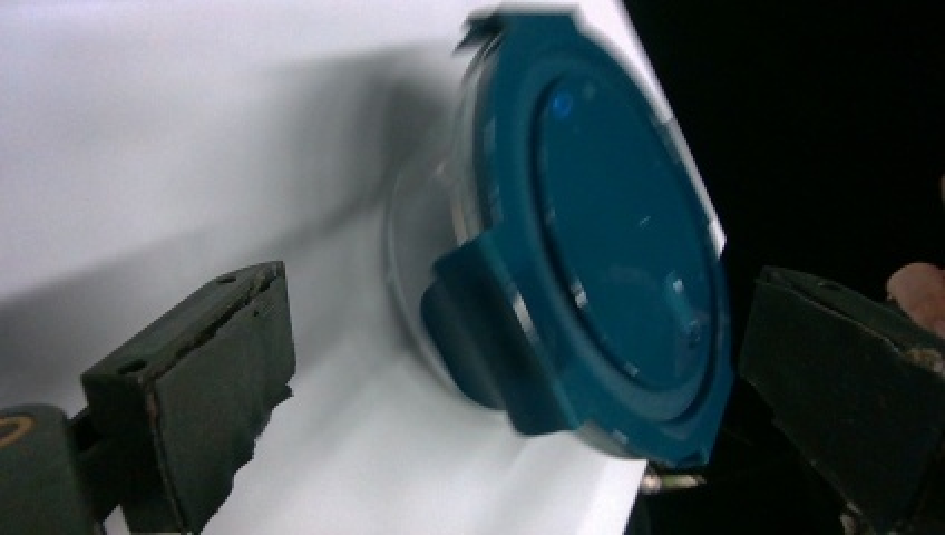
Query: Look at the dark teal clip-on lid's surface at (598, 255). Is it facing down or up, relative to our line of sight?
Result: Up
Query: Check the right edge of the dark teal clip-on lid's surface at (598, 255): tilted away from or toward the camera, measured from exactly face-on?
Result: Away
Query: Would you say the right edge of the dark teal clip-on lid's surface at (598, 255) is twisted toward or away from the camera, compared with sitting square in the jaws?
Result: Away
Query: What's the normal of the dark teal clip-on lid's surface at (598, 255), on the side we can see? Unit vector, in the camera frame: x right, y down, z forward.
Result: x=0.68, y=-0.22, z=-0.70
